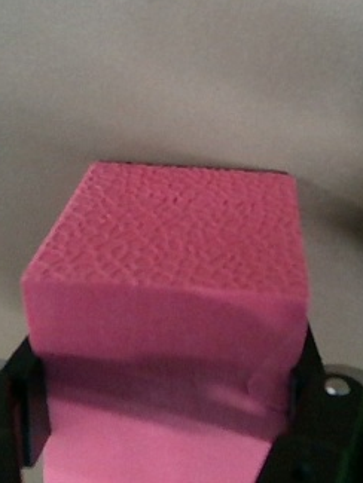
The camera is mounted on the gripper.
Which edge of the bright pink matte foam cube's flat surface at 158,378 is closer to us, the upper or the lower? upper
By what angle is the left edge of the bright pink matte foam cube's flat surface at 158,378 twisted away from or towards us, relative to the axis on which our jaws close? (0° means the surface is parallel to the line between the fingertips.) 3° away
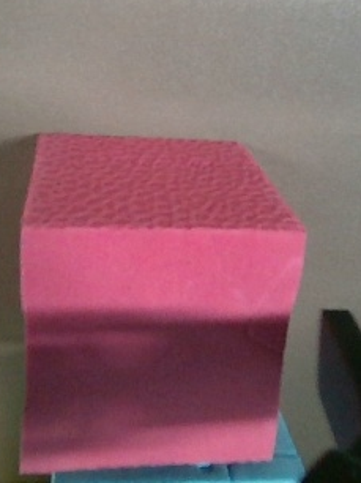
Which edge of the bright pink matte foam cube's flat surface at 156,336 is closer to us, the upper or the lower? upper
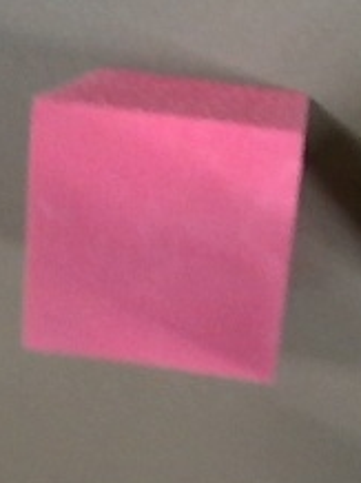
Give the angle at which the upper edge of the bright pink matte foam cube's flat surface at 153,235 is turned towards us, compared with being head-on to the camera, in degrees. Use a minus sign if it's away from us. 17
